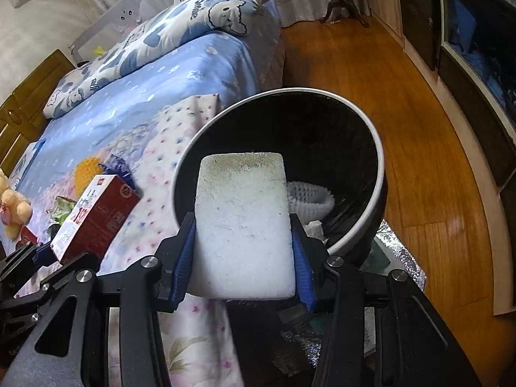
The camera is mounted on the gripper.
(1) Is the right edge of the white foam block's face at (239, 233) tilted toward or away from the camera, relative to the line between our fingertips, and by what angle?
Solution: Toward by 8°
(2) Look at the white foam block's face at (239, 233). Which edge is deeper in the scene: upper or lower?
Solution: Upper
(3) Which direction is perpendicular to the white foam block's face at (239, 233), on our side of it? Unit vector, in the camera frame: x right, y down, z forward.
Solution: [-0.07, -0.46, -0.89]
